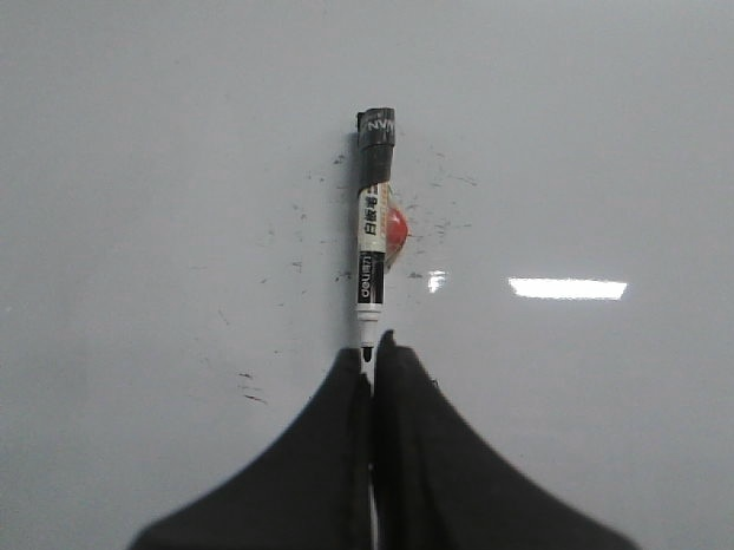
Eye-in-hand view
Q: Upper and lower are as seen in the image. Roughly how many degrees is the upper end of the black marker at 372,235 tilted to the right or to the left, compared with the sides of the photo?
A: 2 deg to the right
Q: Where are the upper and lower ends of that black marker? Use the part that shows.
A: 377,108 and 367,360
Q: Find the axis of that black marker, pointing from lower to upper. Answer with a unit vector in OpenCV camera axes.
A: [0.04, -1.00, 0.03]
